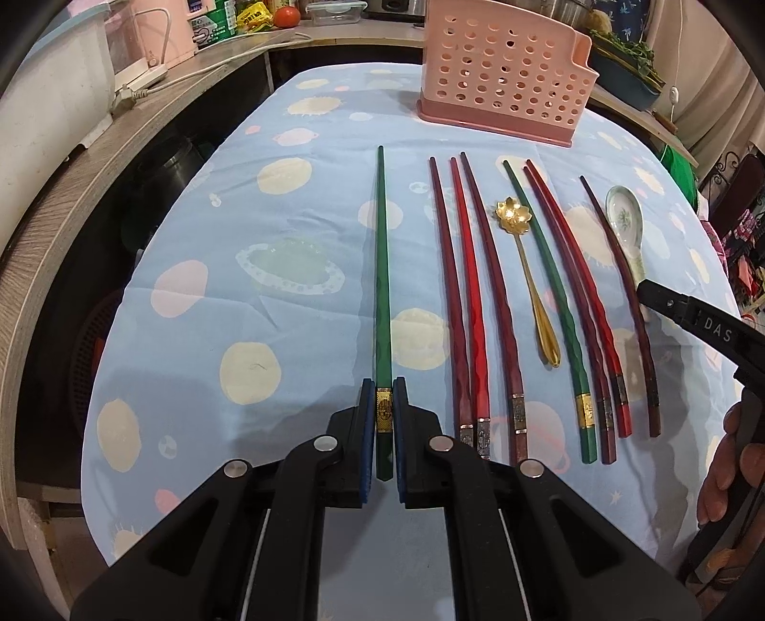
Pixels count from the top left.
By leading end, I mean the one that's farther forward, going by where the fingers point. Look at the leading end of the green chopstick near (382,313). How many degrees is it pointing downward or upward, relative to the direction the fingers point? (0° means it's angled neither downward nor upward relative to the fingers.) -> 45 deg up
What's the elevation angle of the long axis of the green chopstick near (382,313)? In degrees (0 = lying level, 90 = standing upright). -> 3 deg
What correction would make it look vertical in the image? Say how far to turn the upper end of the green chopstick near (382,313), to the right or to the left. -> turn it 1 deg right
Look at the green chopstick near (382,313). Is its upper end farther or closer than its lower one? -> farther
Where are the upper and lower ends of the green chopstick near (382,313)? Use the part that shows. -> (380,145) and (385,480)
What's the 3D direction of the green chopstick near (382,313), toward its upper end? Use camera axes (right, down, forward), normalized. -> (-0.01, -0.87, 0.49)
